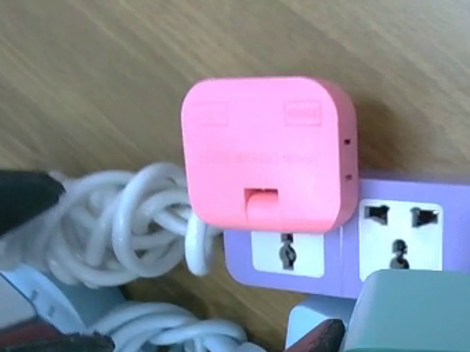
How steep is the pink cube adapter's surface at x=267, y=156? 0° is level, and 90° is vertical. 3 deg
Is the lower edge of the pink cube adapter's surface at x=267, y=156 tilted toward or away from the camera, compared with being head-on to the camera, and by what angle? away from the camera by 5 deg
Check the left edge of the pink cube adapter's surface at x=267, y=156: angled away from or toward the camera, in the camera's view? away from the camera
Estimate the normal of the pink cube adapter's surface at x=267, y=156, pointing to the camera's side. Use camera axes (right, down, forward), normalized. [-0.58, 0.11, -0.81]
